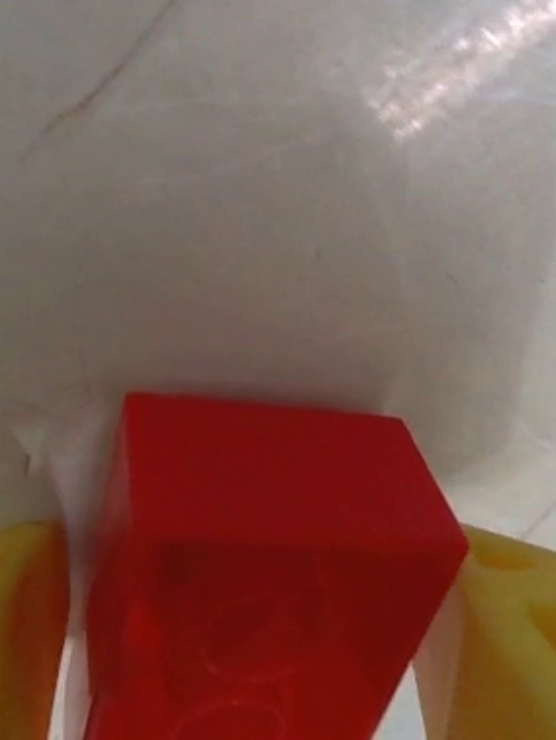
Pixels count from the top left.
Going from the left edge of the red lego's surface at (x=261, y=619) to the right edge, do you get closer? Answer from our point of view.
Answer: No
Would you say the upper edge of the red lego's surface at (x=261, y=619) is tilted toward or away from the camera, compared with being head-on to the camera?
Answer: Toward the camera
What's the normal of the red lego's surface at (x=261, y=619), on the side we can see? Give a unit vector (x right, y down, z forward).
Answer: x=0.18, y=0.59, z=-0.79
